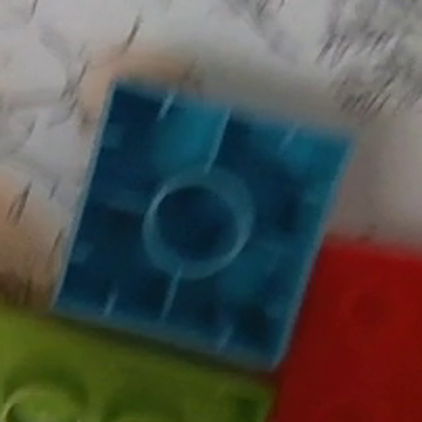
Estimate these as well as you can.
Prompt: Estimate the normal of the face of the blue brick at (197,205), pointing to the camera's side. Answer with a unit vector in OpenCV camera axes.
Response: [0.10, 0.18, -0.98]

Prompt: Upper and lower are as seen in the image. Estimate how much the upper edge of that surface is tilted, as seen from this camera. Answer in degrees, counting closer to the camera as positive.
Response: 10

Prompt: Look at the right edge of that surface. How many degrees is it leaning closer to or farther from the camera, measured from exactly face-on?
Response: 5° farther from the camera

